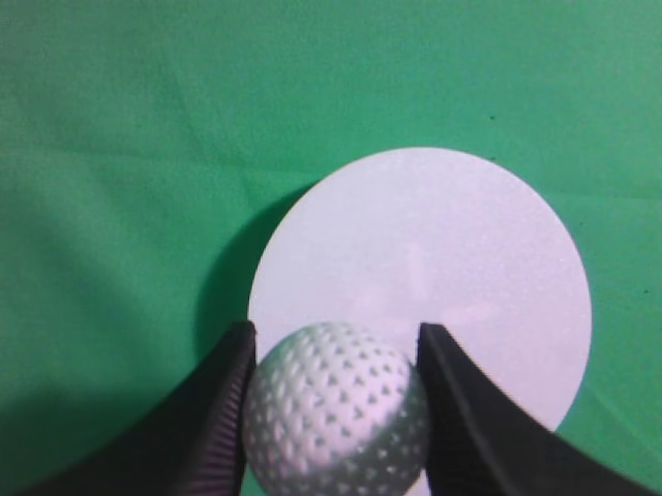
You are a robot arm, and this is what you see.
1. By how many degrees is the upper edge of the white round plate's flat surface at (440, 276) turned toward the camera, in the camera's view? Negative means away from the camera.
3
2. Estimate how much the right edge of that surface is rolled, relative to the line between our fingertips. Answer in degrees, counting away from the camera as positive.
2
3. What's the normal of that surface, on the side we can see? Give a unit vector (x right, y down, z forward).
(0.04, 0.00, -1.00)
